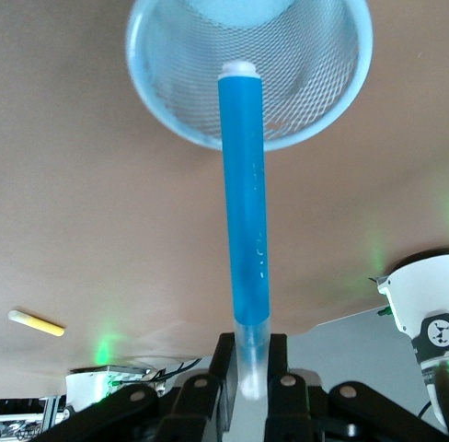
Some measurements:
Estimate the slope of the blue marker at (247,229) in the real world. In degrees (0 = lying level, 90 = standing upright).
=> 39°.
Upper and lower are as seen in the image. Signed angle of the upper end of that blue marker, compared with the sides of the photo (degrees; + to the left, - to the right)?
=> 4
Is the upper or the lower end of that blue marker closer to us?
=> The upper end.
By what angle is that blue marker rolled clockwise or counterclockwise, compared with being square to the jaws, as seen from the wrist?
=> Counterclockwise by 1°.
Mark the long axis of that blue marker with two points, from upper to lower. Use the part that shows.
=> (236,61) and (258,399)
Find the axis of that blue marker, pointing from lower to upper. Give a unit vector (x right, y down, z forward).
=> [-0.08, -0.94, -0.34]
